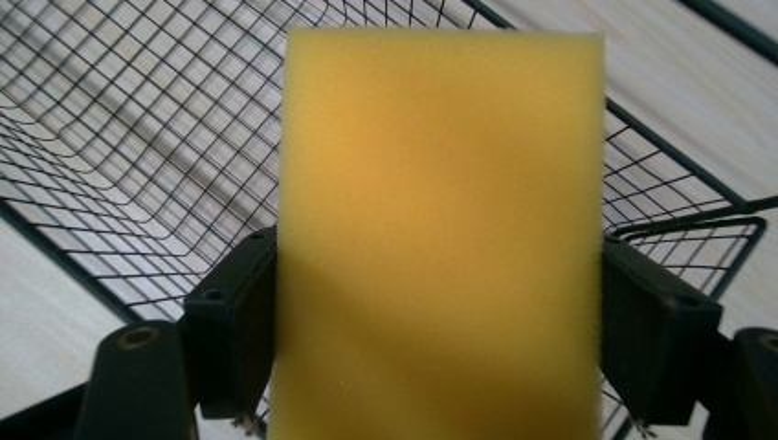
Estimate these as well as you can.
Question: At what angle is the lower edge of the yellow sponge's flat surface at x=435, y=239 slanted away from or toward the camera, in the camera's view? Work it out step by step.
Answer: Normal (right, down, forward): [0.00, 0.01, -1.00]
Result: away by 3 deg

